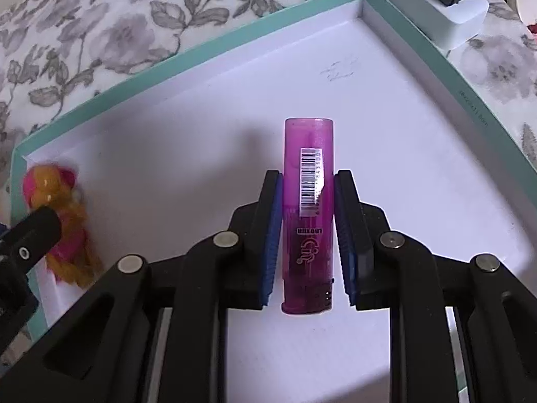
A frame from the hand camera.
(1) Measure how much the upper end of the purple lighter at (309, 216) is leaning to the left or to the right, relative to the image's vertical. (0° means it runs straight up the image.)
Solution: 0°
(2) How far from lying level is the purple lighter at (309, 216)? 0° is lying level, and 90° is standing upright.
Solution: 11°
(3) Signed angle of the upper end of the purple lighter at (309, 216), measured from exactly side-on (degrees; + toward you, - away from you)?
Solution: 0
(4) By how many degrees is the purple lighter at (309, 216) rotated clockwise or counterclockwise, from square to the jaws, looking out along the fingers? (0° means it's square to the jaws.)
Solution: 0°
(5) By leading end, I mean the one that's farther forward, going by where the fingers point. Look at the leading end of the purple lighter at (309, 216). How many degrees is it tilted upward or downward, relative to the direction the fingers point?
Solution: 53° upward
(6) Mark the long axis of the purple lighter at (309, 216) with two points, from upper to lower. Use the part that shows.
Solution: (309, 118) and (308, 314)
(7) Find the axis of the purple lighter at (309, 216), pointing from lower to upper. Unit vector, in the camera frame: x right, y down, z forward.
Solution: [0.03, -1.00, 0.05]
